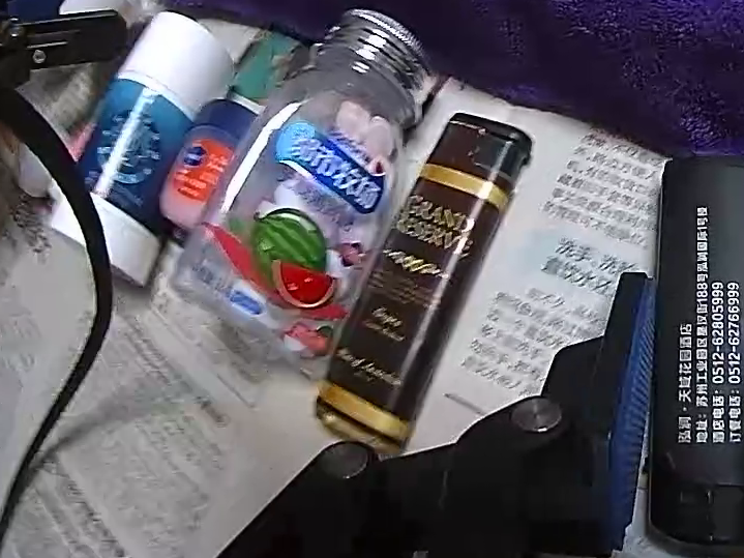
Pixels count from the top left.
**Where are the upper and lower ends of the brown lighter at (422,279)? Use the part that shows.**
(499,118) and (355,443)

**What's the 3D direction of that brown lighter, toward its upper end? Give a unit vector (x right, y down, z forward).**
[0.44, -0.89, 0.13]

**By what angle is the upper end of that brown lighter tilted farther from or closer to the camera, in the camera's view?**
Farther from the camera by 10°.

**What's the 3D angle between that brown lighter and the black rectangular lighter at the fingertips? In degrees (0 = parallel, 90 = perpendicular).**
16°.

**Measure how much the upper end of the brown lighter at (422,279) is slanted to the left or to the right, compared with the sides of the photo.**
To the right by 24°.

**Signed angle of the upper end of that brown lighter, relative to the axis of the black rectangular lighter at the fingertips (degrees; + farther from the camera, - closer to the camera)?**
-8

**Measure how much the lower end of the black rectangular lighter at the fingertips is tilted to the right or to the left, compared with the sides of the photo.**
0°.

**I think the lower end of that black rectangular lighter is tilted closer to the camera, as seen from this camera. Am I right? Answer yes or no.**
Yes.

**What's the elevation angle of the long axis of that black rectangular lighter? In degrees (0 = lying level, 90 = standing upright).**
0°.

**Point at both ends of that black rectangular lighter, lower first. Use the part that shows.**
(709,546) and (708,156)

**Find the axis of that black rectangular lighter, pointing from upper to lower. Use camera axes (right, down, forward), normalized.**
[-0.22, 0.94, -0.27]

